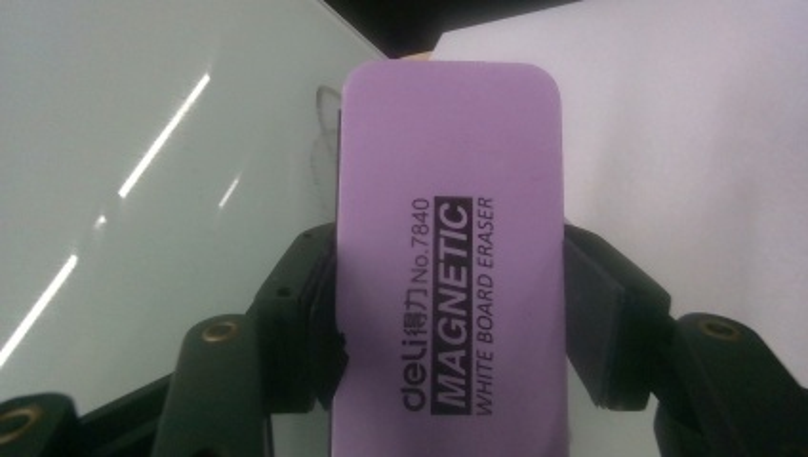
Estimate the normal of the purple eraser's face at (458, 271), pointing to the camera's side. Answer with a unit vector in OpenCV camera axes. x=-0.01, y=-0.16, z=-0.99
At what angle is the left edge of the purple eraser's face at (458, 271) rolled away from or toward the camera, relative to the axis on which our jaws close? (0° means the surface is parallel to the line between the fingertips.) Away by 1 degree.
